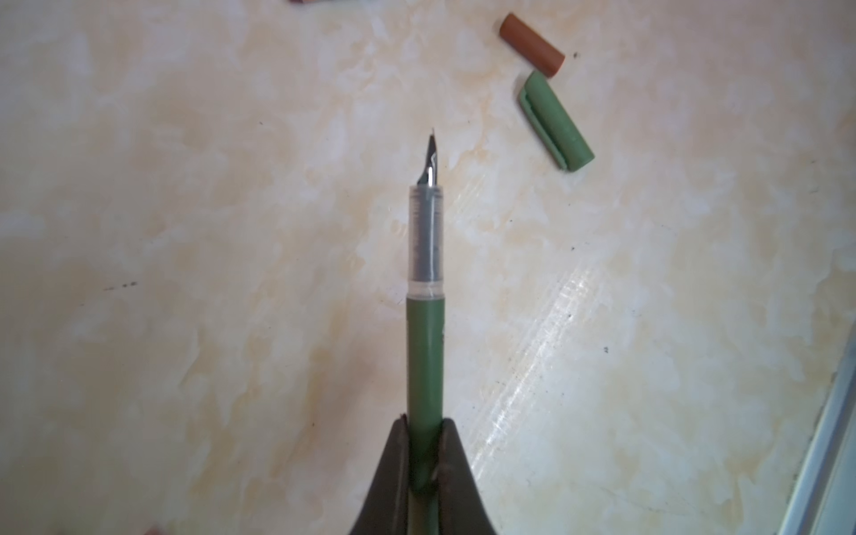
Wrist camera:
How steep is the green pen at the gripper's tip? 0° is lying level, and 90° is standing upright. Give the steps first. Ends: upper [428, 133]; lower [423, 534]
Axis, lower to upper (right, down, forward): (0.01, -1.00, 0.03)
Up: (0.11, -0.12, -0.99)
Result: 5°
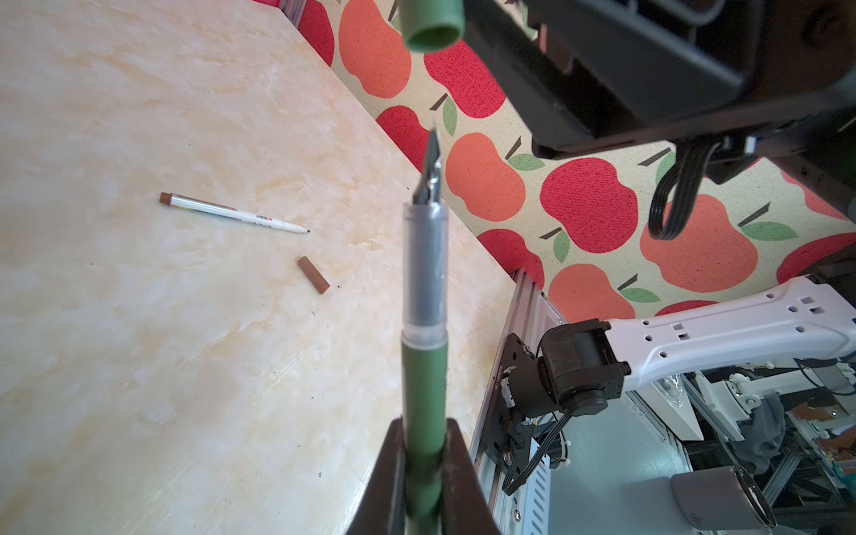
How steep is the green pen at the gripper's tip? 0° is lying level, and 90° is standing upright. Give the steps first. Ends: lower [422, 534]; upper [427, 129]
Axis, upper to lower (right, down, forward): (-0.01, 0.96, 0.26)
Up: (0.62, -0.53, -0.59)
Result: 42°
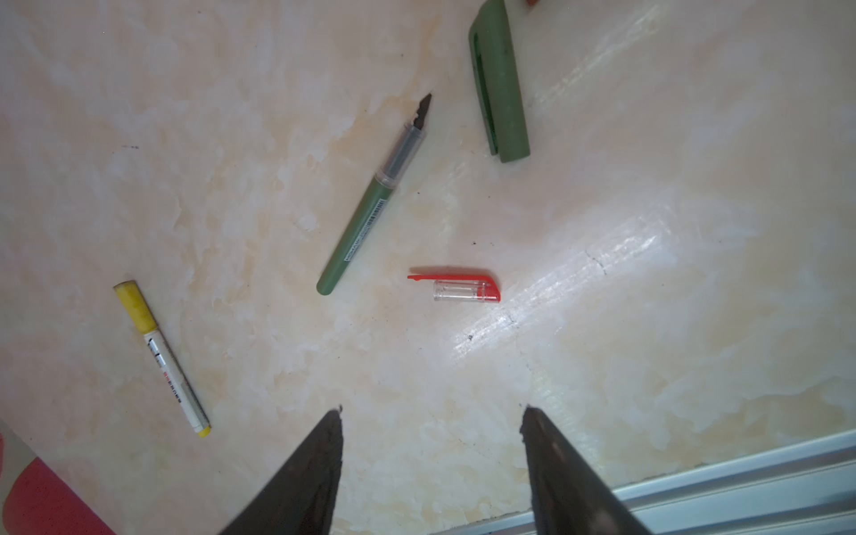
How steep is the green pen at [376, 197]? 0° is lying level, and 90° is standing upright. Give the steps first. Ends: upper [434, 97]; lower [320, 294]
Axis, lower to upper (right, down, forward): (0.56, -0.70, -0.45)
Up: (-0.27, 0.36, -0.89)
Result: 0°
